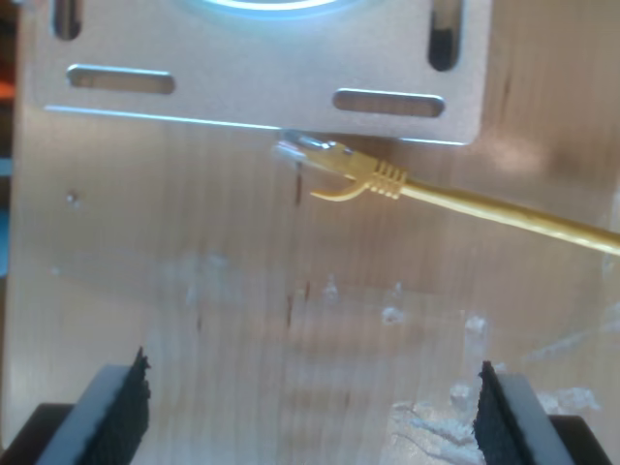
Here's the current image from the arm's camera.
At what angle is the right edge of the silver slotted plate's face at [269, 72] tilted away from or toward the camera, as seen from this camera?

toward the camera by 6°

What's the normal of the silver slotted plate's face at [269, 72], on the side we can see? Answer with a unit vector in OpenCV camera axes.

[-0.05, 0.11, -0.99]

